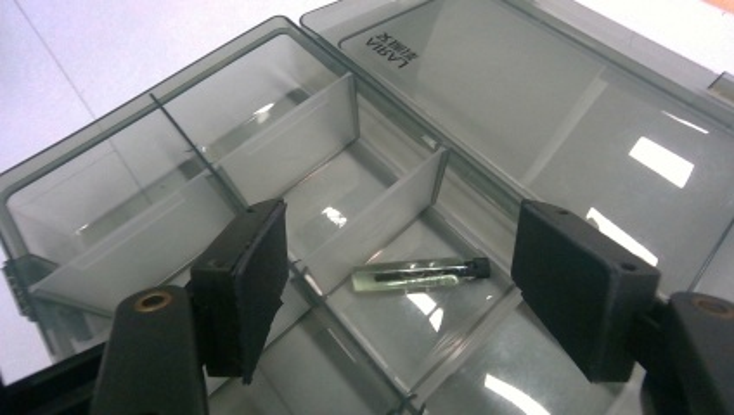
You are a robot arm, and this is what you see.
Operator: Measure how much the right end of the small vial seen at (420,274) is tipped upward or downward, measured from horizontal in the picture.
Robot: 5° up
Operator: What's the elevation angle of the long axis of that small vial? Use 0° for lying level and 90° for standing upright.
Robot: 0°
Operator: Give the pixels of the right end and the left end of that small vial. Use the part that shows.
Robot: (489,268) and (352,280)
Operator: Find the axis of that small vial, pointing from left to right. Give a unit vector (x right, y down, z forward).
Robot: (1.00, -0.08, 0.00)
